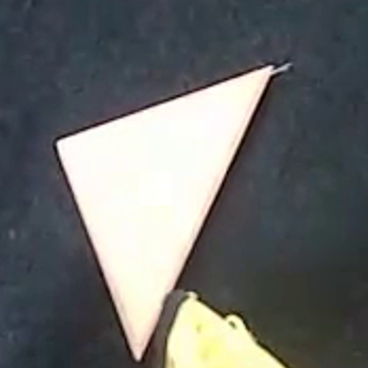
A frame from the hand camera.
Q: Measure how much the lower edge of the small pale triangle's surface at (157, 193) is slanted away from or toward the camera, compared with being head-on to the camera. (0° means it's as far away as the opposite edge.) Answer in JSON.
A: {"direction": "toward", "degrees": 2}
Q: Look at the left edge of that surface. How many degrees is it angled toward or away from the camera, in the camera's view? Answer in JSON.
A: {"direction": "toward", "degrees": 9}
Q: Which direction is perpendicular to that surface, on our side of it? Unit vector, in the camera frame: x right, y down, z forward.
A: x=0.18, y=-0.05, z=-0.98
